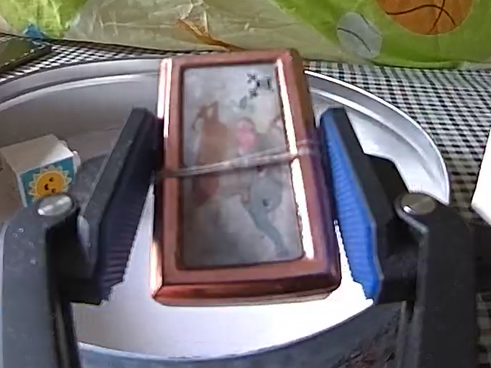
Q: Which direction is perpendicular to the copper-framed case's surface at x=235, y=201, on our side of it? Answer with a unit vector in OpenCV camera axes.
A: [-0.01, -0.41, -0.91]
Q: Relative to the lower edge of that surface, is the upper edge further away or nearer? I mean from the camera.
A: further away
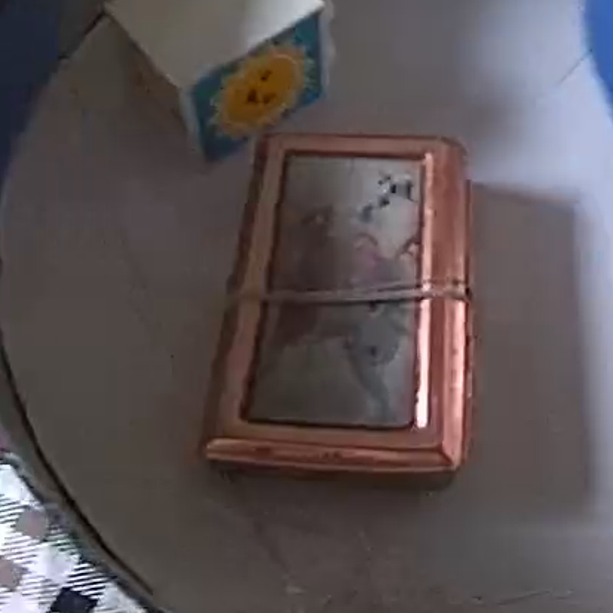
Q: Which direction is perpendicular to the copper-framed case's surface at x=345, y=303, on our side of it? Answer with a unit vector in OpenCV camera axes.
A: [-0.05, -0.46, -0.89]
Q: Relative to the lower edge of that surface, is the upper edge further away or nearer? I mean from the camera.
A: further away
